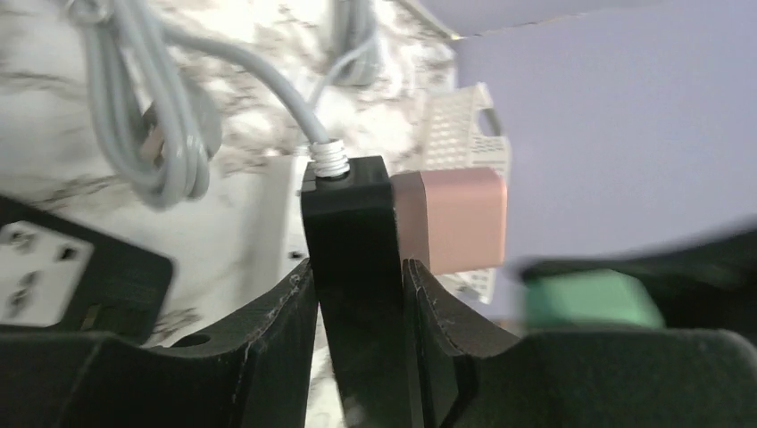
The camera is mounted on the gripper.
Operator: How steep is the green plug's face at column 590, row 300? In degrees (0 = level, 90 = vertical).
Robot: 81 degrees
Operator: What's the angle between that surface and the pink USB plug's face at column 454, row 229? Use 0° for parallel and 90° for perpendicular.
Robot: 74 degrees
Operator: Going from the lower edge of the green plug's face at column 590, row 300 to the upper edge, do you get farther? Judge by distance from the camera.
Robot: yep
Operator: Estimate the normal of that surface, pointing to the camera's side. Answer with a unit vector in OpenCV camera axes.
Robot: (-0.15, -0.76, -0.63)
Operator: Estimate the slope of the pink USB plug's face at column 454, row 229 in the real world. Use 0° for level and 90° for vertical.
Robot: 57 degrees
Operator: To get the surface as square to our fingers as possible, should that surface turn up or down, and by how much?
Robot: turn it down by 27 degrees
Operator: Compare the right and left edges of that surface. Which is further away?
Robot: right
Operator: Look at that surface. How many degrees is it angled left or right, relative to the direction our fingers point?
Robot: right by 6 degrees
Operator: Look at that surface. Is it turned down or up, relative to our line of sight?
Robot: down
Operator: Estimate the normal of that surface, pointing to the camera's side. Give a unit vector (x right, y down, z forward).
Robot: (0.10, 0.38, -0.92)
